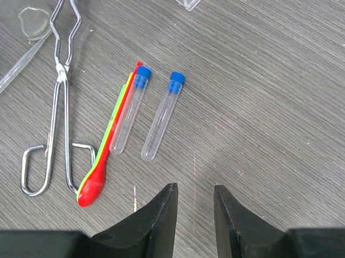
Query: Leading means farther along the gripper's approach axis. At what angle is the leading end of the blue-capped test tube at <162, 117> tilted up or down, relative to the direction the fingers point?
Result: 36° up.
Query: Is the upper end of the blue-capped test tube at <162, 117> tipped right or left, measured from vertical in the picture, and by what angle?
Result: 22° right.
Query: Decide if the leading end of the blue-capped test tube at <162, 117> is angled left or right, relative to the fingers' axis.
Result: Right.
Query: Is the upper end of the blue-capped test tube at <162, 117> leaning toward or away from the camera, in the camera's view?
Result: Away from the camera.
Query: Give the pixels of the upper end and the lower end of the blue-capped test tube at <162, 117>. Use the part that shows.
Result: <180, 73> and <145, 160>
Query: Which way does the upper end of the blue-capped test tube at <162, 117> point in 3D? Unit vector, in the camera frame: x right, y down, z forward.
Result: (0.37, -0.92, 0.14)
